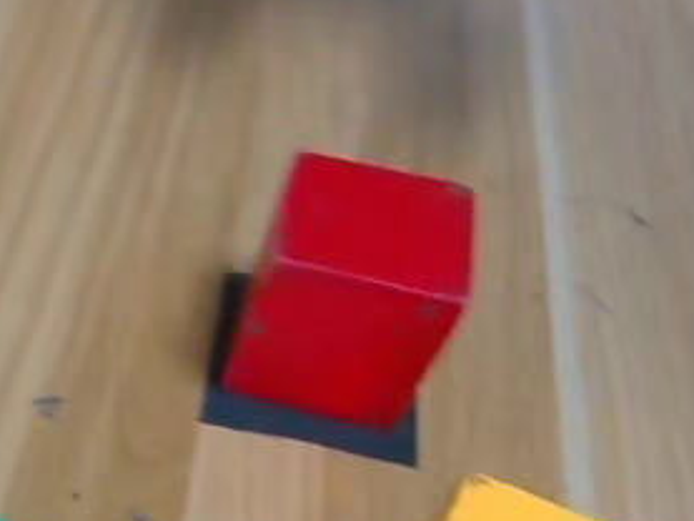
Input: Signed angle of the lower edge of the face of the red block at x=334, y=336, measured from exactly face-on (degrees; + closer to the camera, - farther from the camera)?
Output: -39
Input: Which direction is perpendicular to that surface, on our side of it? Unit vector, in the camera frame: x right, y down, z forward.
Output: x=-0.09, y=0.58, z=-0.81
